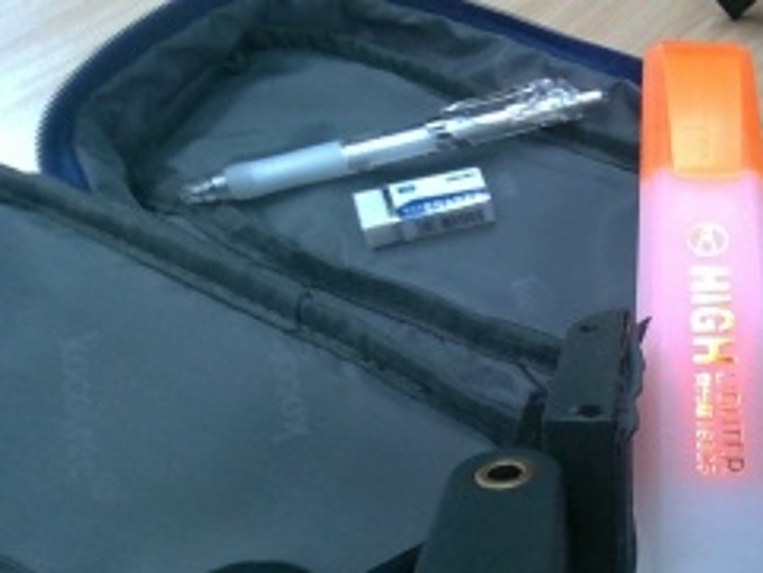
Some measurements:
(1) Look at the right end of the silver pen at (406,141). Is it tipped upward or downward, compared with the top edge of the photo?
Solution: upward
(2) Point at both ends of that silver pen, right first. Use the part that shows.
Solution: (601,89) and (183,200)
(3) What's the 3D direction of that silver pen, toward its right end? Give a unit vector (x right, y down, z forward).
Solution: [0.94, -0.34, -0.06]
